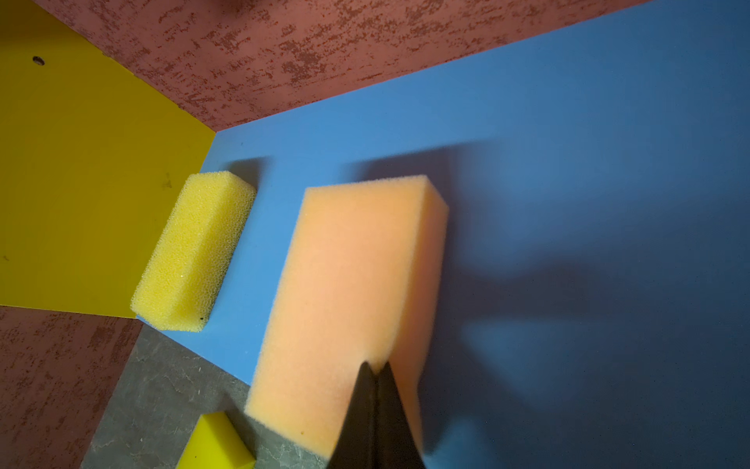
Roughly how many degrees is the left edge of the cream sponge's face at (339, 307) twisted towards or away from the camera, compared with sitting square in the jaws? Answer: away by 32°
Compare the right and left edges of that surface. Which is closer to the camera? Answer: right
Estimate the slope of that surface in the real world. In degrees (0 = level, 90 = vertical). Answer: 2°
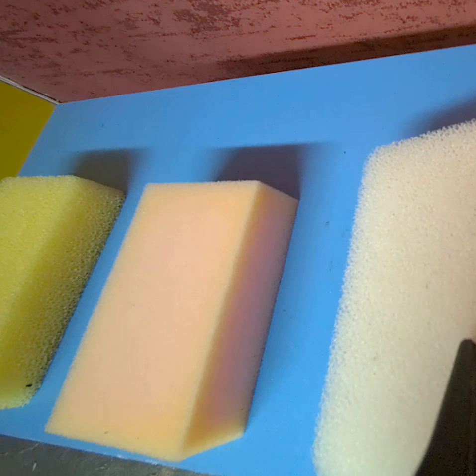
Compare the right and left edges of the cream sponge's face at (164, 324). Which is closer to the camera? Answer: right
